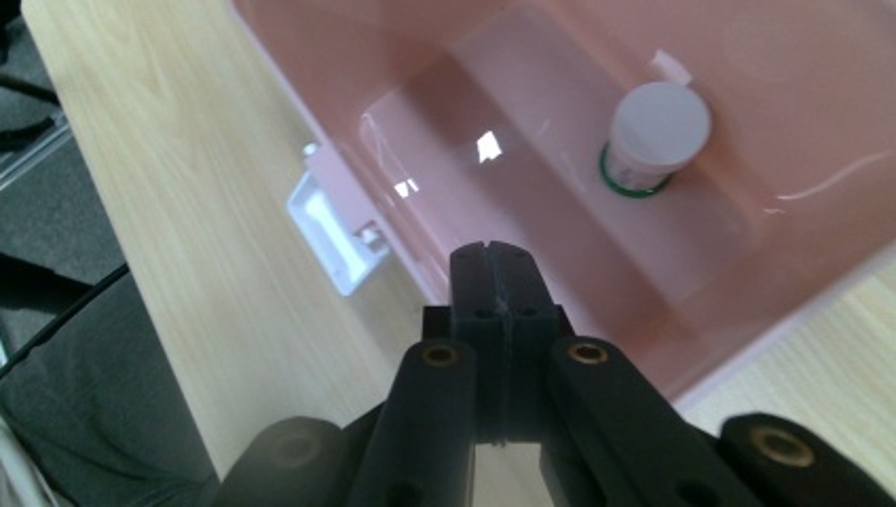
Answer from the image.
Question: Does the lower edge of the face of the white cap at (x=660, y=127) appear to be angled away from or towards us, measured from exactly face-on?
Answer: towards

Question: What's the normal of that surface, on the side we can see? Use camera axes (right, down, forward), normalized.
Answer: [-0.16, -0.19, -0.97]

